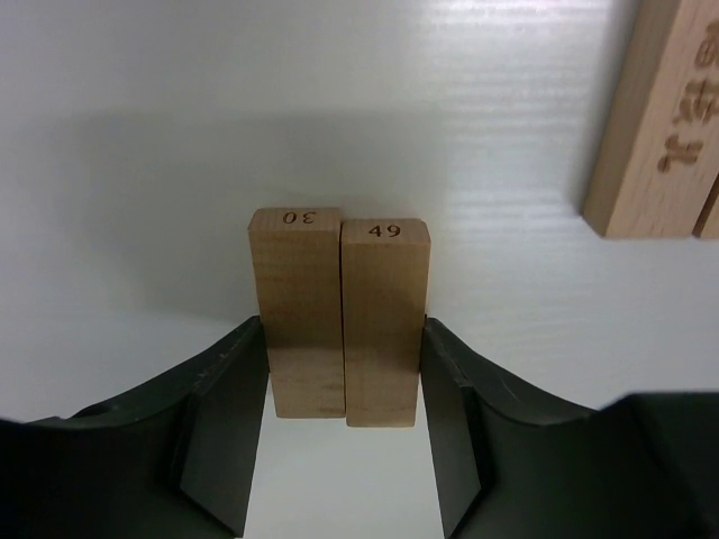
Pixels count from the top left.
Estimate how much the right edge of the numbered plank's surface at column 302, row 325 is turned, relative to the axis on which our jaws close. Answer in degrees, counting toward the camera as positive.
0
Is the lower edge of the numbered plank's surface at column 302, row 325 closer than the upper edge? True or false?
False
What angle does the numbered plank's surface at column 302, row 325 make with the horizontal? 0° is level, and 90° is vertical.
2 degrees
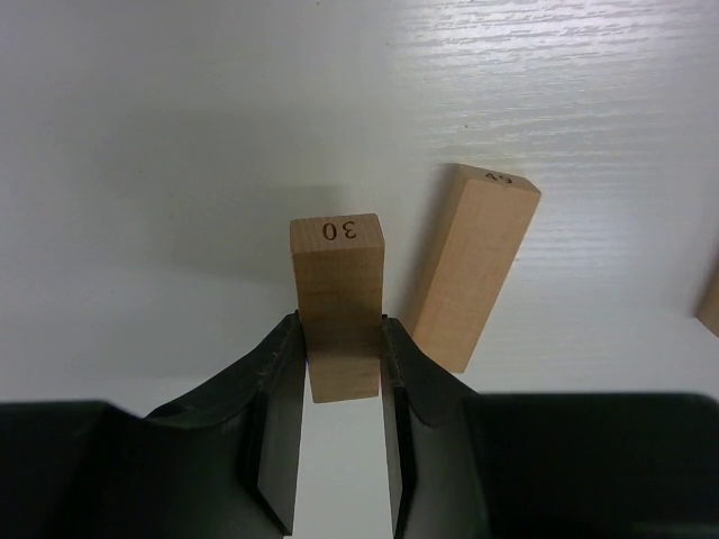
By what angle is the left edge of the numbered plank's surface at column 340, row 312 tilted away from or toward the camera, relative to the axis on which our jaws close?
3 degrees toward
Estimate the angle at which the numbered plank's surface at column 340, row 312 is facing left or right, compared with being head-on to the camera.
1 degree right
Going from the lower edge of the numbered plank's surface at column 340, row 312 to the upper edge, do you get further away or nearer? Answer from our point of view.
Nearer
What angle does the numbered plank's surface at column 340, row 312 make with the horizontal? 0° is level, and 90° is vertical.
11 degrees
